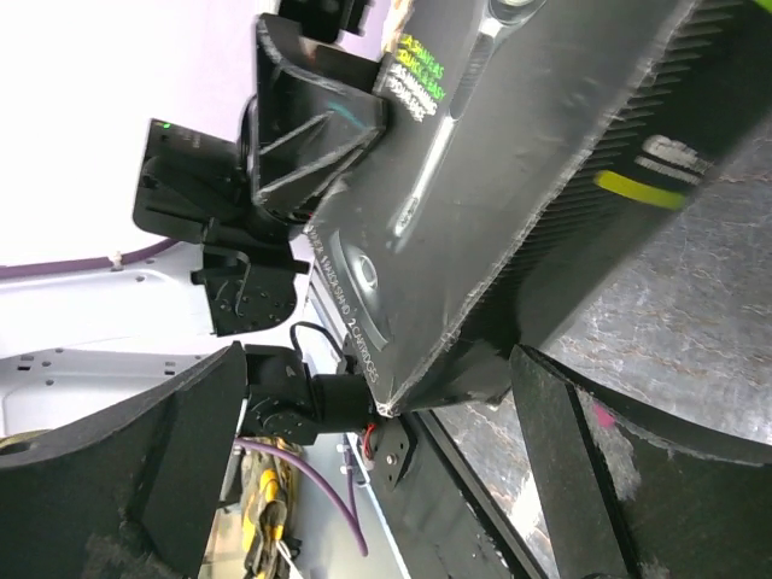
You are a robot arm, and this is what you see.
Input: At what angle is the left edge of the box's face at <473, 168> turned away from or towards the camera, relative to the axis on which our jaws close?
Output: 56 deg away.
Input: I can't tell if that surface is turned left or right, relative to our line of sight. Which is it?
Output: Left.
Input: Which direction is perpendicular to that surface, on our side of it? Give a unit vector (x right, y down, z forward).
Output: x=-0.83, y=-0.05, z=-0.56
